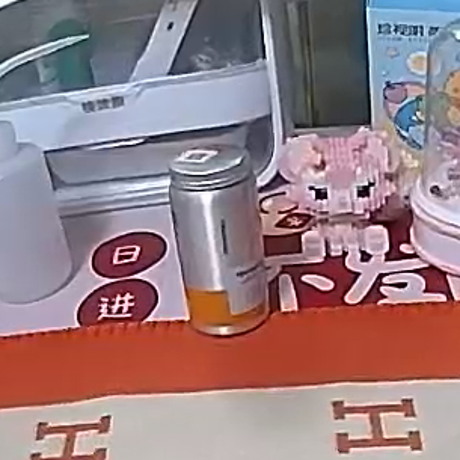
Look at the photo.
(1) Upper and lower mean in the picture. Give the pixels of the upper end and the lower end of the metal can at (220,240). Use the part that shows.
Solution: (204,146) and (236,334)
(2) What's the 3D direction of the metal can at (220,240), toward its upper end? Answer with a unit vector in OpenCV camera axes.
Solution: x=-0.15, y=-0.91, z=-0.38
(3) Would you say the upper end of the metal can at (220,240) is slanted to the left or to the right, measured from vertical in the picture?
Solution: left
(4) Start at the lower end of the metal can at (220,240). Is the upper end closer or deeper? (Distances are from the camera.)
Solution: closer
